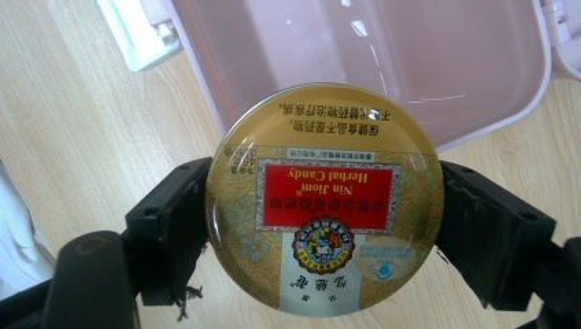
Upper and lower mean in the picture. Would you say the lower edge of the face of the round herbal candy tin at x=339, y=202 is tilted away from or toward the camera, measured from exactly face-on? Away from the camera
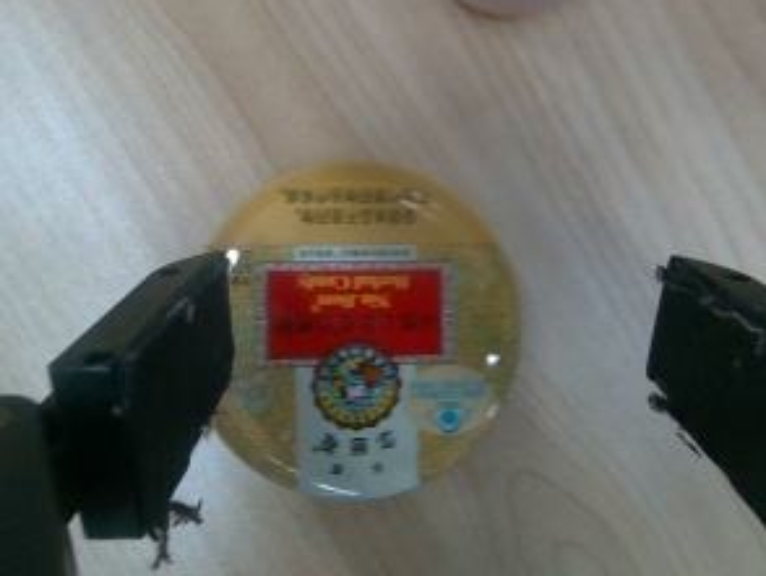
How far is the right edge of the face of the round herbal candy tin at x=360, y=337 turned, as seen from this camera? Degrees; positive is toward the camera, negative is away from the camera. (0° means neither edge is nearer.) -3
